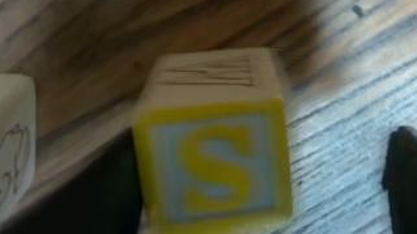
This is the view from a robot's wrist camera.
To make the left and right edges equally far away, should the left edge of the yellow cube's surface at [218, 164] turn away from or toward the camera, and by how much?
turn it 2° toward the camera
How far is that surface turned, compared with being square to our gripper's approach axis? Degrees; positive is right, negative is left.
3
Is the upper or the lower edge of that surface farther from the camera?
lower
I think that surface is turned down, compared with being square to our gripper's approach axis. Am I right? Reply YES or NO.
NO
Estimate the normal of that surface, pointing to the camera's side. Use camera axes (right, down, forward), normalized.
x=-0.06, y=0.39, z=-0.92
